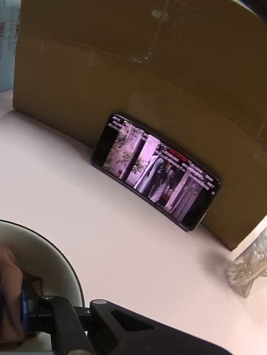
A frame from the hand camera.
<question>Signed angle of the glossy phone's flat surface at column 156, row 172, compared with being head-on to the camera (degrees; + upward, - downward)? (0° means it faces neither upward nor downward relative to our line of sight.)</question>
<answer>-5</answer>
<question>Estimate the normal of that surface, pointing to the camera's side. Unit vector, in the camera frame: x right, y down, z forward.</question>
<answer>[-0.19, 0.11, -0.98]</answer>
